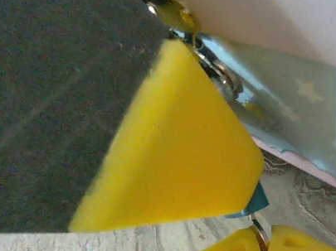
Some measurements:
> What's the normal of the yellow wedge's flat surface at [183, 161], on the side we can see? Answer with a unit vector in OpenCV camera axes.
(0.60, 0.22, -0.77)
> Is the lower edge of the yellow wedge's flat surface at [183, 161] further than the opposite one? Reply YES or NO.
YES
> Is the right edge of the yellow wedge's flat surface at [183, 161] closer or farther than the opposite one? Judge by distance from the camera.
Farther
